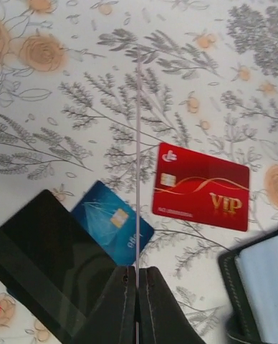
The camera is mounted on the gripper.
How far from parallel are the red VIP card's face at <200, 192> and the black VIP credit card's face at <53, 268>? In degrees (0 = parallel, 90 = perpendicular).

0°.

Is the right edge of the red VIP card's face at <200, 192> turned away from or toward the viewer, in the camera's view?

Away.

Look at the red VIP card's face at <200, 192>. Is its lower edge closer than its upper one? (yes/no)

Yes.

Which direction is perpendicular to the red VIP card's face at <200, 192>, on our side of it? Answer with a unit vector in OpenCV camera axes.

[0.40, -0.20, -0.90]

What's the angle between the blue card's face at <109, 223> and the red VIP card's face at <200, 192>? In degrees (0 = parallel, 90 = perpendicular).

0°.

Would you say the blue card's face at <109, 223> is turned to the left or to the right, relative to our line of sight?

Right.

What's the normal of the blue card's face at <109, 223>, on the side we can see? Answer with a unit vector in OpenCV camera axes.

[0.39, -0.21, -0.90]

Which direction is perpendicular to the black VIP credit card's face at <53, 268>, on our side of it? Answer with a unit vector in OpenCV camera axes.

[0.40, -0.20, -0.89]

